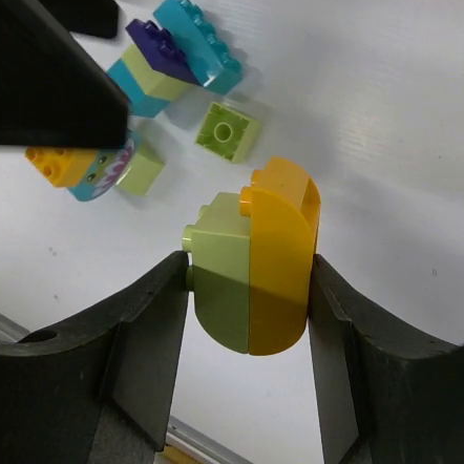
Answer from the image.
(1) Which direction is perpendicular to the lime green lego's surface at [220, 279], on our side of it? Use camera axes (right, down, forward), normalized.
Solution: (-0.28, 0.42, -0.86)
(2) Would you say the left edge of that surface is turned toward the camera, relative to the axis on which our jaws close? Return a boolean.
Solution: False
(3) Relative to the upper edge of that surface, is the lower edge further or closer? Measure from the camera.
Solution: Further
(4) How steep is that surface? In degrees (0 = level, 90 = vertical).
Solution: 16°
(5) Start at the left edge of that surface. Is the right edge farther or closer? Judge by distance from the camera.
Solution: Closer
